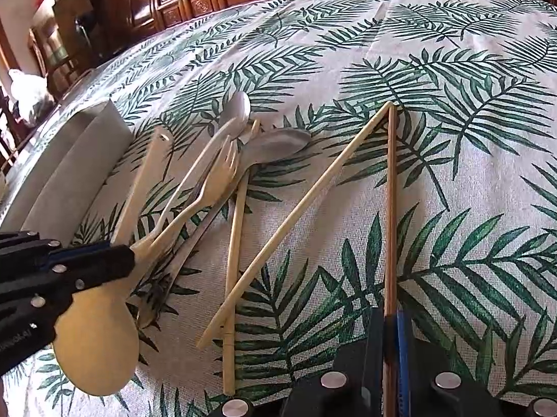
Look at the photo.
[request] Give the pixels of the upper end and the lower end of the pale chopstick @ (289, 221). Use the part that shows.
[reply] (392, 103) and (199, 348)
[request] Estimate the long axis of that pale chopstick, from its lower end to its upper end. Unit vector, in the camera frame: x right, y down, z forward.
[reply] x=0.61, y=-0.72, z=0.32
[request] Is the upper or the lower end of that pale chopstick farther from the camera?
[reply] upper
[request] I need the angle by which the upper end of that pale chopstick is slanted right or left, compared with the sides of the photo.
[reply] right by 38 degrees
